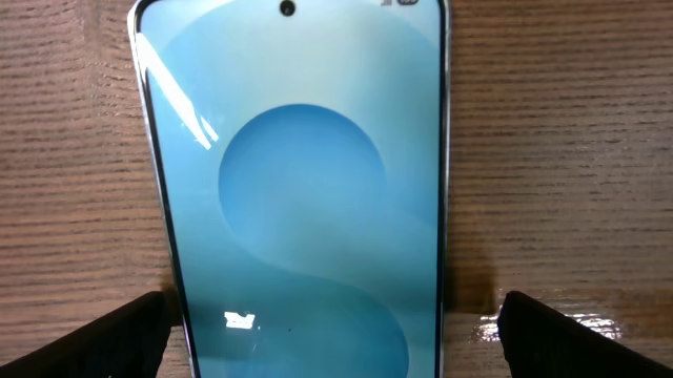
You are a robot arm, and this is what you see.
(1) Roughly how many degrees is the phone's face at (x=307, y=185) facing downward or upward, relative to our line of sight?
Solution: 12 degrees downward.
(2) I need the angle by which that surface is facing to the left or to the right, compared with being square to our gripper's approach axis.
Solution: 1 degree to the right.
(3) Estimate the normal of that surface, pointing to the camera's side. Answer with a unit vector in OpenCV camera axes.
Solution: (0.02, 0.21, -0.98)
